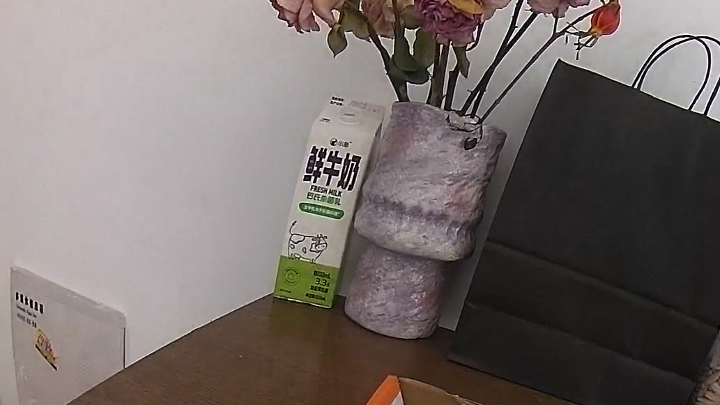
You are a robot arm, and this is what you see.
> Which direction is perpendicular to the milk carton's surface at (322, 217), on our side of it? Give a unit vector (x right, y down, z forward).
x=-0.13, y=0.07, z=-0.99
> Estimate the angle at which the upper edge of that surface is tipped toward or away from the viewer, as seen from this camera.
6 degrees toward
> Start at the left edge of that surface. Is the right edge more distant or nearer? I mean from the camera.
Nearer
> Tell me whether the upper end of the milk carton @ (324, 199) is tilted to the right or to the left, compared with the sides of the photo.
Right
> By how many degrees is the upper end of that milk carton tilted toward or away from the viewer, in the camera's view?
6 degrees toward
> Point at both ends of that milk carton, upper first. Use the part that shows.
(355, 99) and (301, 302)
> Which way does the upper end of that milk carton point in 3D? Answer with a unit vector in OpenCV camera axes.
x=0.25, y=-0.96, z=-0.09
